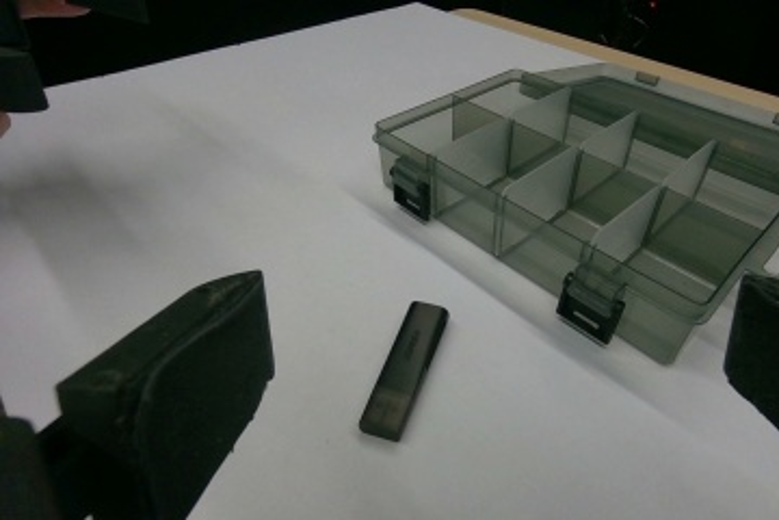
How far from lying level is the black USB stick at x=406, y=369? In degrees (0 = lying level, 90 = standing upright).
3°
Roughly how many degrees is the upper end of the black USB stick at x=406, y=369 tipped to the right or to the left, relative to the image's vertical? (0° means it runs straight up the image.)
23° to the right
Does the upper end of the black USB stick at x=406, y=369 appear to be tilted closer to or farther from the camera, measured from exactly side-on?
Farther from the camera
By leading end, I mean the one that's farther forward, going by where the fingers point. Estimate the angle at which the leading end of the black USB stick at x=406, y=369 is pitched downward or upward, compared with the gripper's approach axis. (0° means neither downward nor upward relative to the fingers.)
28° upward
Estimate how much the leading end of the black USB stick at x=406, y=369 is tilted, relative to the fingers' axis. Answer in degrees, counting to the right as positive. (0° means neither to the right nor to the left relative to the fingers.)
19
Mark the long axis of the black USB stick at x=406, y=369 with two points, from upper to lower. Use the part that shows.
x=433, y=305 and x=376, y=437
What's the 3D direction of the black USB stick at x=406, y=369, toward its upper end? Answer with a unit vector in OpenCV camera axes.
(0.38, -0.68, 0.63)
